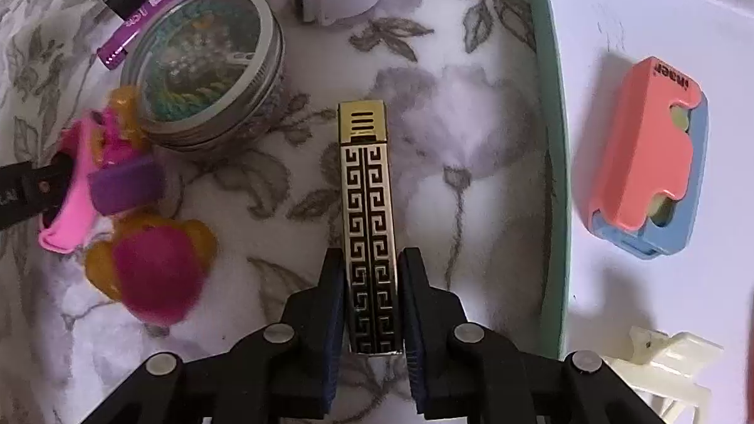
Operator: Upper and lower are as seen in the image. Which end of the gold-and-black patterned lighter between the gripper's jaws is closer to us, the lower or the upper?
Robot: Lower
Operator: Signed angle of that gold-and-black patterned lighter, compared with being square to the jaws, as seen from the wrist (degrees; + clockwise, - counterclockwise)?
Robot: -4
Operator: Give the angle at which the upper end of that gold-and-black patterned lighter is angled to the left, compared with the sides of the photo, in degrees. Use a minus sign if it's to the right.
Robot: 3
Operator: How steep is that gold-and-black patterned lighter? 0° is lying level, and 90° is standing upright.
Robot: 2 deg
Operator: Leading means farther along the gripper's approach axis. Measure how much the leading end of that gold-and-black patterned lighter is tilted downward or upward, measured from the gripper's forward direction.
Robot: Up by 57 deg
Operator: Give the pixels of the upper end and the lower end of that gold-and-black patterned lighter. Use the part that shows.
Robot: (362,100) and (375,356)
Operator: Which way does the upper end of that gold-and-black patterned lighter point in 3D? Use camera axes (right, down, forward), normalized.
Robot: x=-0.05, y=-0.98, z=0.17
